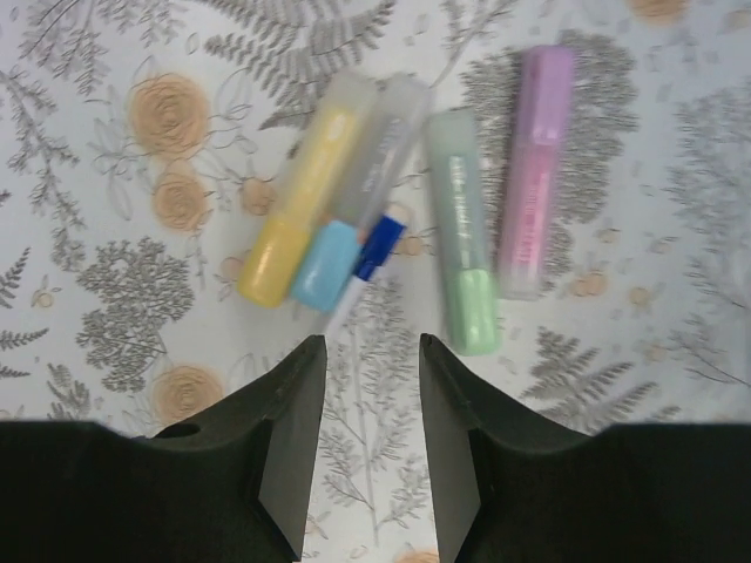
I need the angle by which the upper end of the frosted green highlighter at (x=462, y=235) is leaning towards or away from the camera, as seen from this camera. Towards the camera by 1 degree.
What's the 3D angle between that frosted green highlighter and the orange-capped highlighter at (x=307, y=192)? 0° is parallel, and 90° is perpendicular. 34 degrees.
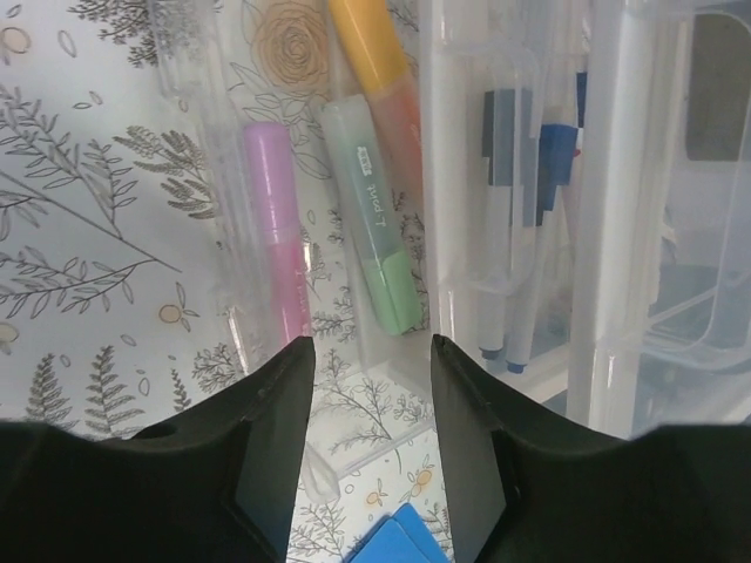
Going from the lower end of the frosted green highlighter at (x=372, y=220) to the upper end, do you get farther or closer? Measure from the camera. Closer.
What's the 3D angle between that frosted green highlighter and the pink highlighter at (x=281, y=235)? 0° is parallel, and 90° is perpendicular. 11 degrees.
